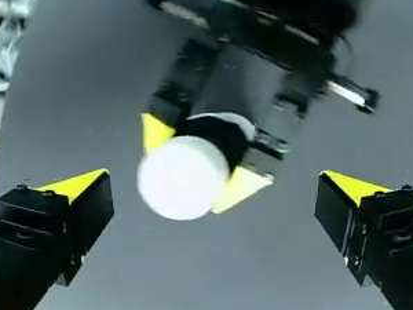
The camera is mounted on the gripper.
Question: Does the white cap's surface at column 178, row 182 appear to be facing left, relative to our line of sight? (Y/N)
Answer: Y

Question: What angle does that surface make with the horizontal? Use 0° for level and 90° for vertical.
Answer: 4°.

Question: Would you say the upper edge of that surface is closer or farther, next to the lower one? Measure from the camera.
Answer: Closer.

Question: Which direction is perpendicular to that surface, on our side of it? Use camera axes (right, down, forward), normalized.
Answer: (-0.12, 0.11, -0.99)

